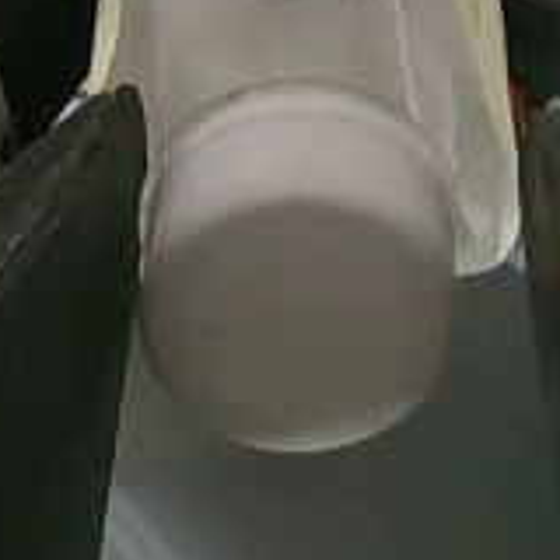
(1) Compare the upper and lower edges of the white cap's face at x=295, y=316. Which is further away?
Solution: the lower edge
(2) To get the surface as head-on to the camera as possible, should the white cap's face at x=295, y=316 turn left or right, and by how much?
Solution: turn it right by 3 degrees
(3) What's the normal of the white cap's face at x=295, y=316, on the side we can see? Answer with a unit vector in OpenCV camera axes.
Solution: (-0.06, 0.40, -0.92)
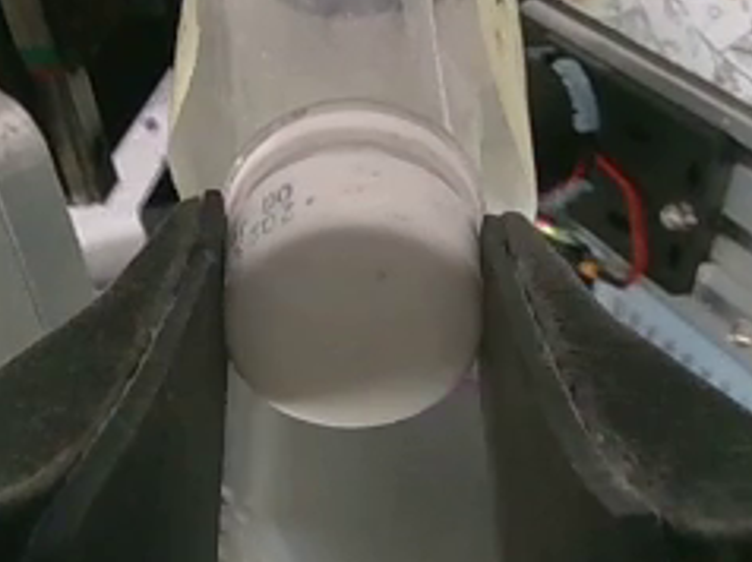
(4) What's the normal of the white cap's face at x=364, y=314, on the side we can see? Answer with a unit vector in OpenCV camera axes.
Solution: (0.03, 0.53, -0.85)
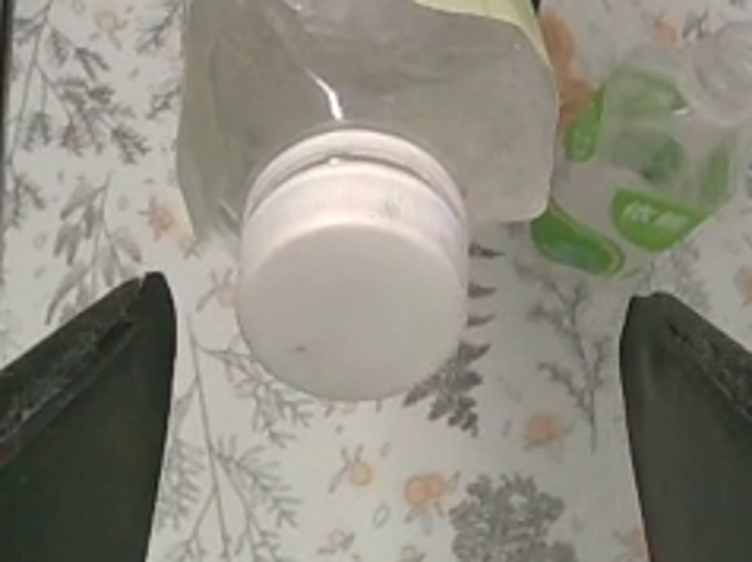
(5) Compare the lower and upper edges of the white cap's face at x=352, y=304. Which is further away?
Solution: the lower edge
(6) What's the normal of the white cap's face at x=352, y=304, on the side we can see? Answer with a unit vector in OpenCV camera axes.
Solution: (0.07, 0.59, -0.80)
